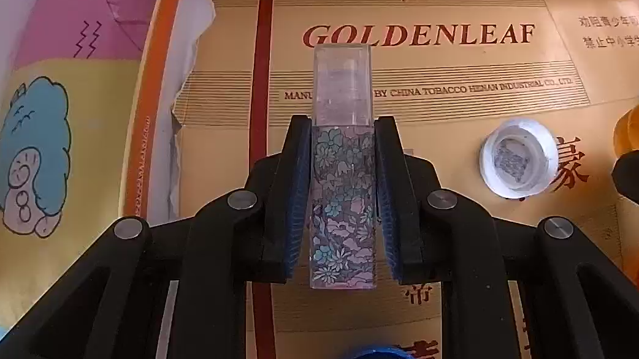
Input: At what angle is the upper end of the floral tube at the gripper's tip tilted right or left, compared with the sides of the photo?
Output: 1° right
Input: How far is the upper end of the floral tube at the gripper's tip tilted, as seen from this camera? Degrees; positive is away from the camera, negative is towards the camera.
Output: 11
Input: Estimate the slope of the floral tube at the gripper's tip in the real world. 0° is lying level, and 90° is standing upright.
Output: 5°
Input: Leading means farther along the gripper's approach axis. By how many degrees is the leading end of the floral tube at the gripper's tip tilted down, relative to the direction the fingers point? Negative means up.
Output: -44
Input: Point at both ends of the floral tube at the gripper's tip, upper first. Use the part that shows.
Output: (x=344, y=44) and (x=340, y=290)
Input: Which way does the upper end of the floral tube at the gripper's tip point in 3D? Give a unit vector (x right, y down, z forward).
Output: x=0.04, y=-0.99, z=0.14
